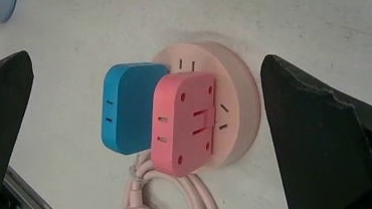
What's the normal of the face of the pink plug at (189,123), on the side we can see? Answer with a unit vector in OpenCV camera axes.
[0.83, 0.16, -0.53]

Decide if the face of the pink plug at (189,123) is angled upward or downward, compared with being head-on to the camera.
down

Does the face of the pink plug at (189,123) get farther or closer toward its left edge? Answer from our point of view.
closer

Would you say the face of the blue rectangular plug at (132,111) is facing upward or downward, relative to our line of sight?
down

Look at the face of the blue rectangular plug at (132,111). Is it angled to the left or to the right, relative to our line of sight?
right

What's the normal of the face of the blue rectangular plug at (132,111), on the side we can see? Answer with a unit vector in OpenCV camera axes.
[0.72, 0.18, -0.67]

